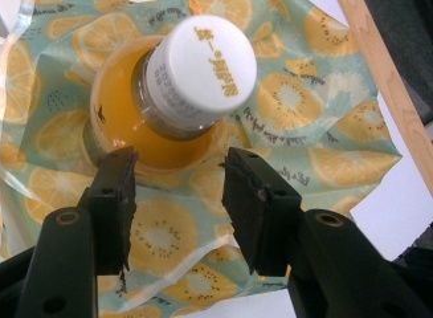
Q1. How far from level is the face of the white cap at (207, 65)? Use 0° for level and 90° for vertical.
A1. 4 degrees

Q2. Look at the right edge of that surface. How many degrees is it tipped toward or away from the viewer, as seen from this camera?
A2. away by 23 degrees

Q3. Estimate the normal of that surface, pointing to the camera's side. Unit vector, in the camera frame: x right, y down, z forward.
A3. (0.41, -0.06, -0.91)

